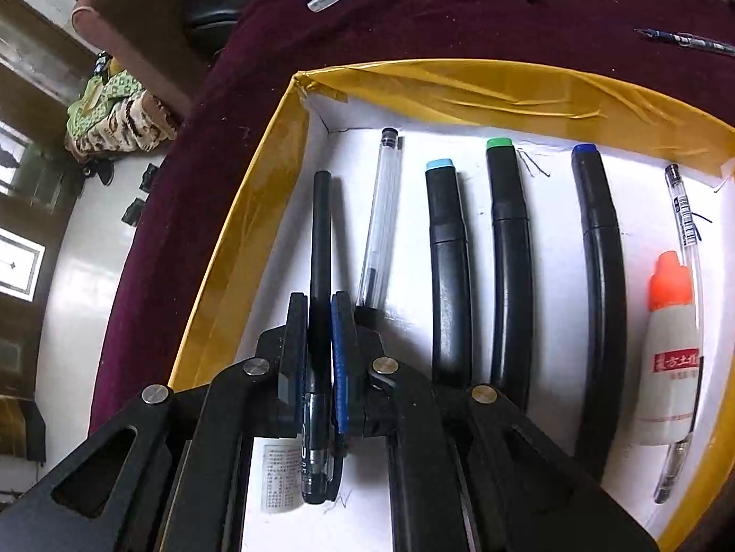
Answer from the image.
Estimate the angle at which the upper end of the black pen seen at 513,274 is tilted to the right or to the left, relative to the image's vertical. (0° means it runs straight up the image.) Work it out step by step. Ends: upper 498,137; lower 506,410
Result: 2° to the left
